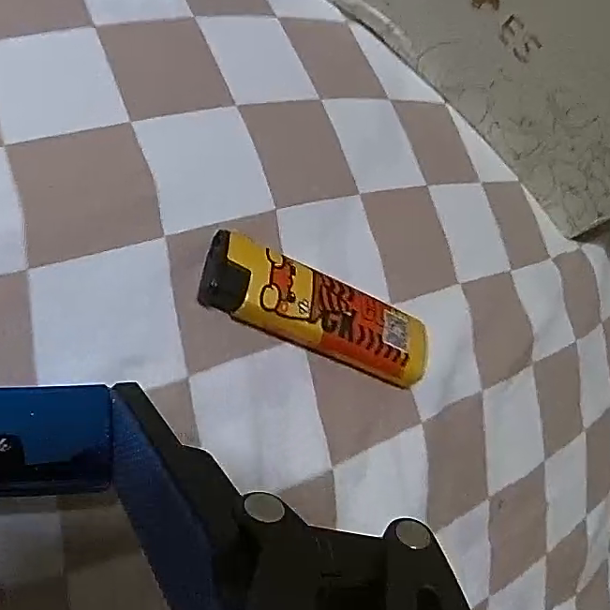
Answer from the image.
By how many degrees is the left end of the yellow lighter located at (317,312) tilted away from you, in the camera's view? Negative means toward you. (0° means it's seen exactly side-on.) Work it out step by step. Ends: left (204,261); right (426,365)
Axis, right to left (right, down, forward): x=-0.83, y=-0.36, z=-0.43
Result: -28
